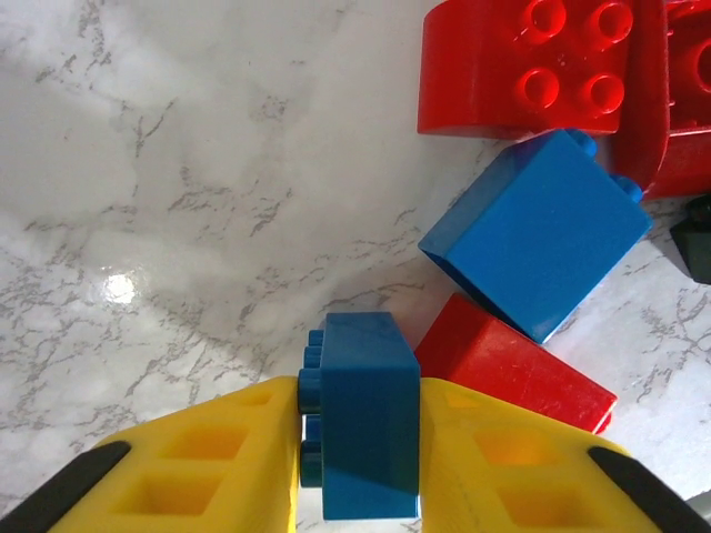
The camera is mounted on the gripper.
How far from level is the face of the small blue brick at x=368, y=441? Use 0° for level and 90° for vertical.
4°
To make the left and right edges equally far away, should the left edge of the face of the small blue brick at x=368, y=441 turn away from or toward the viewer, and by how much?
0°
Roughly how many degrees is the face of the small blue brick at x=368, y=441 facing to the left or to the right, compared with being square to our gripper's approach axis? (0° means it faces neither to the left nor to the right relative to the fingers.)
to the left by 1°
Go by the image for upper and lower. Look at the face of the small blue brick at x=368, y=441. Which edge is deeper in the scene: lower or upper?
the lower edge
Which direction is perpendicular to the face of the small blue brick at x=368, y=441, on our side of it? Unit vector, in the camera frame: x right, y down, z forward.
[-0.02, 0.11, -0.99]
